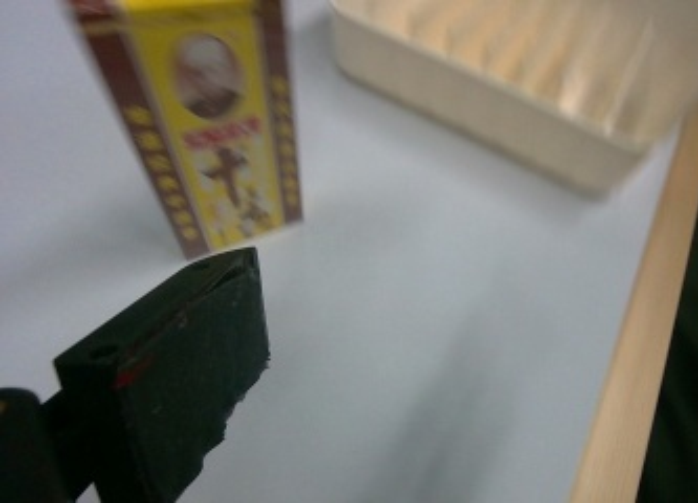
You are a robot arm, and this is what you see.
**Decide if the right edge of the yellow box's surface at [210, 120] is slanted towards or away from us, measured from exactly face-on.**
Away.

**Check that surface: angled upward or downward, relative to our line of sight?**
Down.

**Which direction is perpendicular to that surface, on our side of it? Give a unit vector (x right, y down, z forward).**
(0.45, 0.75, -0.49)

